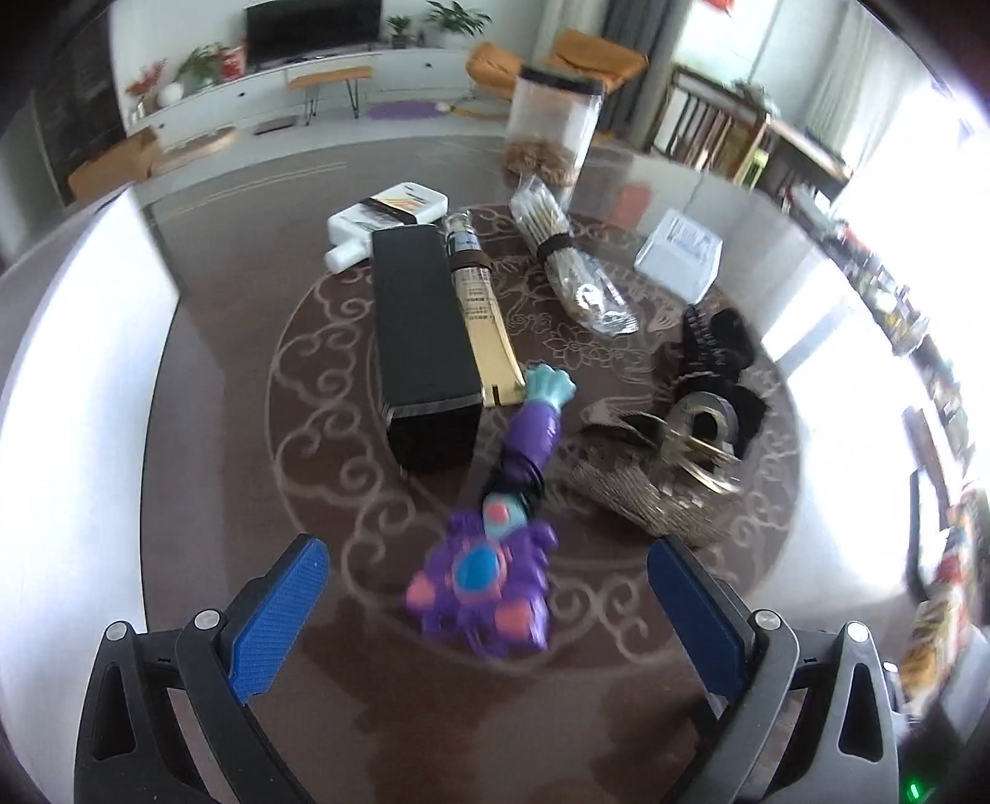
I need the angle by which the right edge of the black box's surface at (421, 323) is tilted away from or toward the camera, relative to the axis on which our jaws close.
Away from the camera by 6°

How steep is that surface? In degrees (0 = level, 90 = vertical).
1°

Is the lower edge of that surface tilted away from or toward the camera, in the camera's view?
Toward the camera

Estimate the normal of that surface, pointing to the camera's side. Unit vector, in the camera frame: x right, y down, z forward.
x=0.13, y=-0.51, z=-0.85

